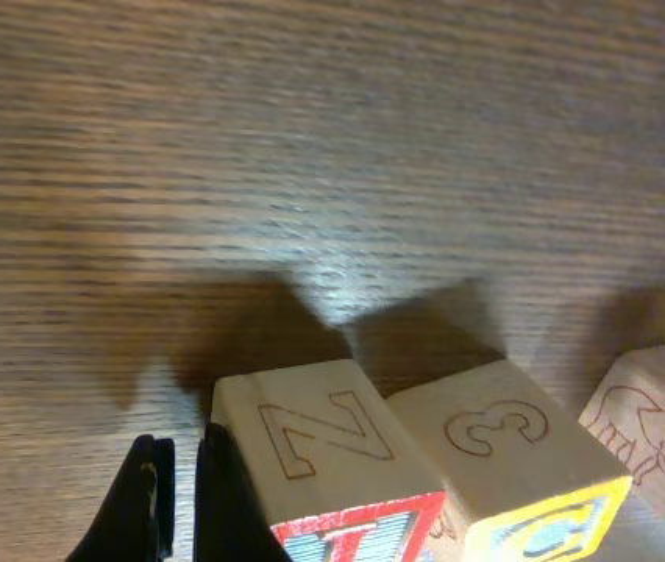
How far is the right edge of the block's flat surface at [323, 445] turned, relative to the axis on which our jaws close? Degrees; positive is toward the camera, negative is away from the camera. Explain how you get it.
Normal (right, down, forward): [0.19, -0.80, -0.57]
Line between the fingertips: [0.95, 0.01, 0.31]
Result: 0

